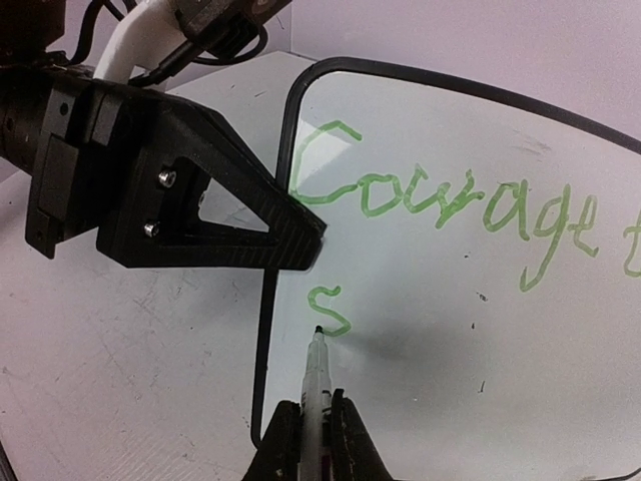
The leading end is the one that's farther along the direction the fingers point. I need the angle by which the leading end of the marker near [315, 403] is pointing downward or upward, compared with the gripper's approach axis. downward by 16 degrees
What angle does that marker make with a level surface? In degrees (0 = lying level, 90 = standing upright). 38 degrees
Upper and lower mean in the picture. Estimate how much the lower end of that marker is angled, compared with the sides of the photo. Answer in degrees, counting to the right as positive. -3
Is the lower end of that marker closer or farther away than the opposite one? closer
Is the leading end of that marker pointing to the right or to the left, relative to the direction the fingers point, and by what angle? to the right by 2 degrees
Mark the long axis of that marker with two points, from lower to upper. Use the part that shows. [312, 480] and [319, 327]
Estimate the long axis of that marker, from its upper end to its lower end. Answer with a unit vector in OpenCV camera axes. (-0.01, 0.19, -0.98)
